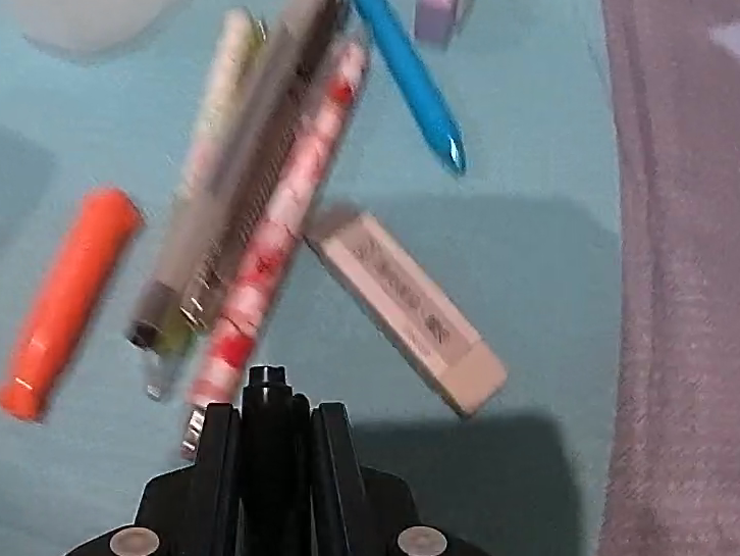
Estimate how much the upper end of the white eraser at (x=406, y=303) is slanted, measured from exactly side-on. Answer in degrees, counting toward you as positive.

-11

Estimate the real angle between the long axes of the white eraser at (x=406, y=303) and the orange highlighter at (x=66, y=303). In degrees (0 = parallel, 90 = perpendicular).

56°

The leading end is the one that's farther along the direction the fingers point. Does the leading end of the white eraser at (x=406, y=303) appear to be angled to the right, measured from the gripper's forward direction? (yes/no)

no

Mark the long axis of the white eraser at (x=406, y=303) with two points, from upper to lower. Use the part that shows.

(x=320, y=209) and (x=490, y=399)

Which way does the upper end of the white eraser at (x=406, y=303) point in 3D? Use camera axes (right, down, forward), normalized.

(-0.65, -0.72, 0.26)

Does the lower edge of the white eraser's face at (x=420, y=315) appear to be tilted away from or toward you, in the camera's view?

toward

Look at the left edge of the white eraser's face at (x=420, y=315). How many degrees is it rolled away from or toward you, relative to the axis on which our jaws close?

away by 5°

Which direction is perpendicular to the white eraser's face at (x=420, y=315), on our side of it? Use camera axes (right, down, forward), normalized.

(0.05, -0.38, -0.92)

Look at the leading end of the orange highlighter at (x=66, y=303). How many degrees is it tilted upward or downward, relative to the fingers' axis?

up by 53°

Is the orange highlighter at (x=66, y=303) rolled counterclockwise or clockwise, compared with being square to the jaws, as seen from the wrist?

CW

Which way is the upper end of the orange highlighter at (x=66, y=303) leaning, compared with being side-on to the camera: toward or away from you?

away

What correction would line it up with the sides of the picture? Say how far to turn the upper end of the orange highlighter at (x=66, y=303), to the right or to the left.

turn it left by 24°

